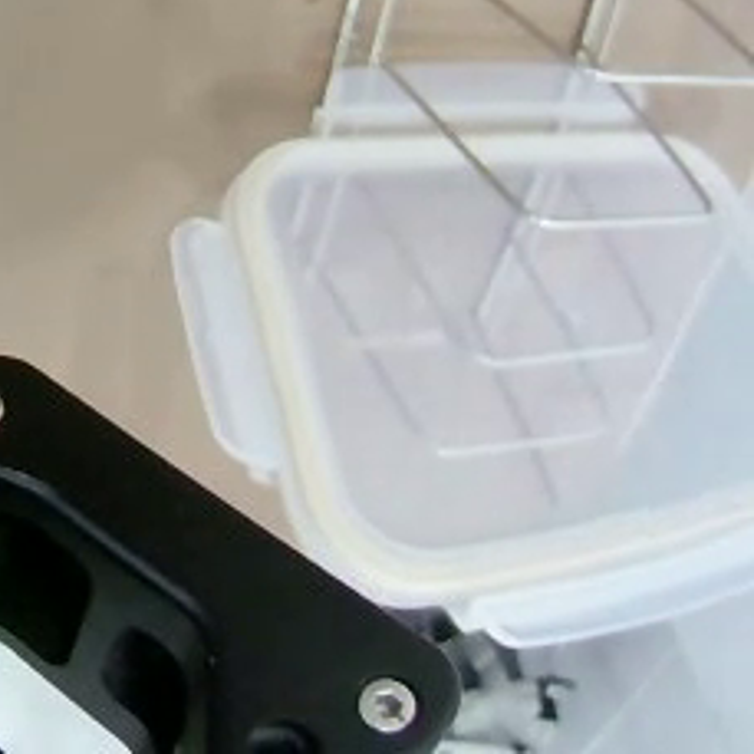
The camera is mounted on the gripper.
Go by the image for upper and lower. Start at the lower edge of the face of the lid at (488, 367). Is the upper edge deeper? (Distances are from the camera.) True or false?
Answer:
True
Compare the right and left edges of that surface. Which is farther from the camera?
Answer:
The right edge
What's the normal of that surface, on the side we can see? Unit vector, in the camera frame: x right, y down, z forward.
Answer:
[0.43, -0.57, -0.70]
